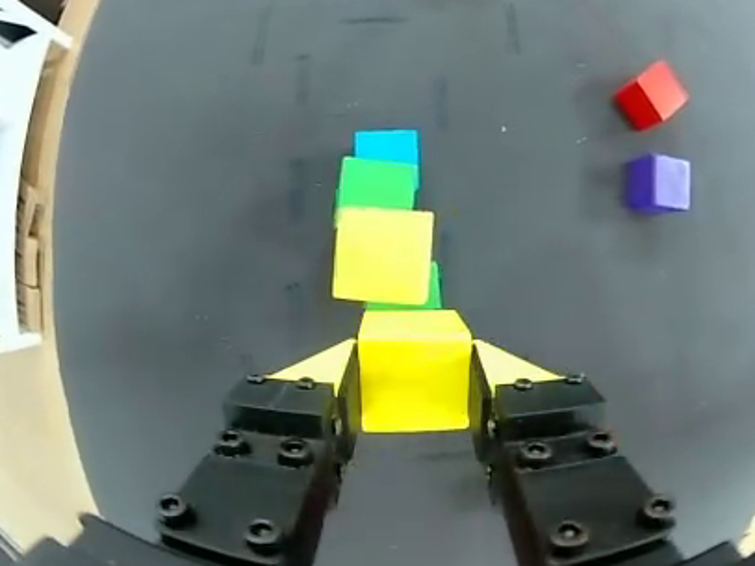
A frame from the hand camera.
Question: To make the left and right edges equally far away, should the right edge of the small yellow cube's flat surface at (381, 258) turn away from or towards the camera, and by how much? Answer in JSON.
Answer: {"turn": "away", "degrees": 2}

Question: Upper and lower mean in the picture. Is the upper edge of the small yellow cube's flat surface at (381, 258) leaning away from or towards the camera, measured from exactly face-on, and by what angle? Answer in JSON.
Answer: {"direction": "towards", "degrees": 3}

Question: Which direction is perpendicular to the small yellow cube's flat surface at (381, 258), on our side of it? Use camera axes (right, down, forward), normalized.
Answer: (-0.04, 0.12, -0.99)

